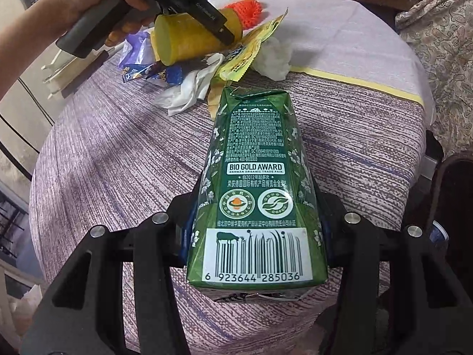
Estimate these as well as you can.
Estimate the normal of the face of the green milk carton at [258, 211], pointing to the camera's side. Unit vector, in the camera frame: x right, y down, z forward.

x=-0.08, y=-0.55, z=-0.83

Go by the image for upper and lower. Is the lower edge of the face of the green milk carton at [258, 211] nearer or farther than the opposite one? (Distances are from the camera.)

nearer

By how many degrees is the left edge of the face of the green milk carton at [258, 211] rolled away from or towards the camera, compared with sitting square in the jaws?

1 degree away

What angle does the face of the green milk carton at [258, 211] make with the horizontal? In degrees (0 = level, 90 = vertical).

15 degrees

